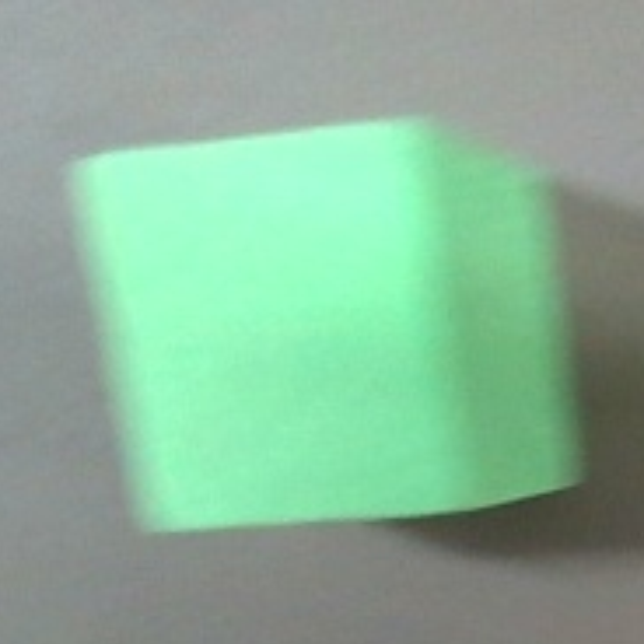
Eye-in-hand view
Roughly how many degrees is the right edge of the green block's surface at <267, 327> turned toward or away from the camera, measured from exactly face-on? 29° toward.
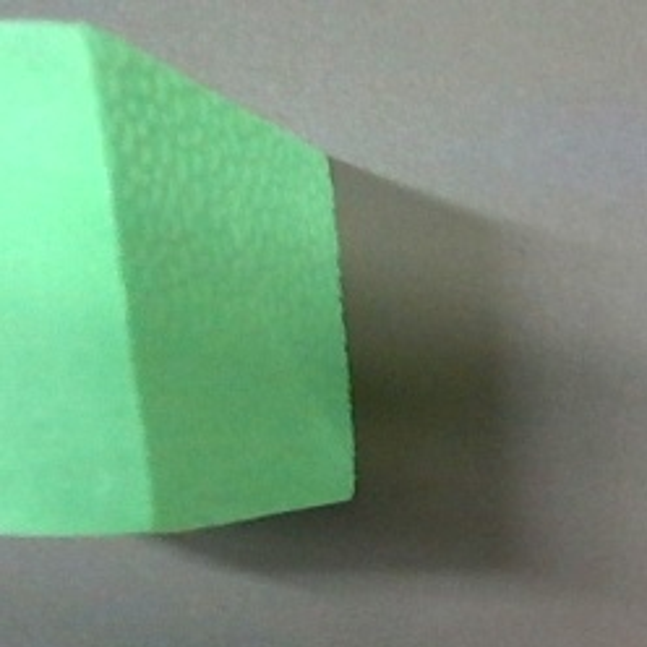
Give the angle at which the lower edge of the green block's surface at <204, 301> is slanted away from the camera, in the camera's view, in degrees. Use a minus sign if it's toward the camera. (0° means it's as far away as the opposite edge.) -5
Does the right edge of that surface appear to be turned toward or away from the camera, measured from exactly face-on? Away.
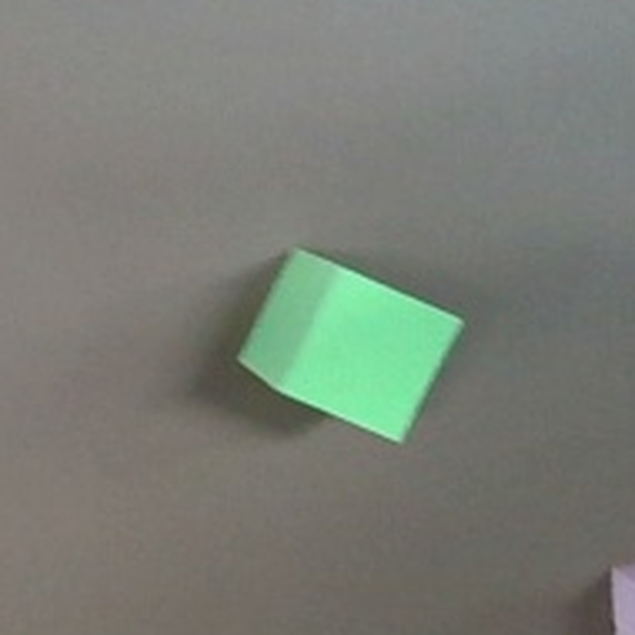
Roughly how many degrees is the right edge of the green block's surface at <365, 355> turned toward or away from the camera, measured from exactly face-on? 20° away.
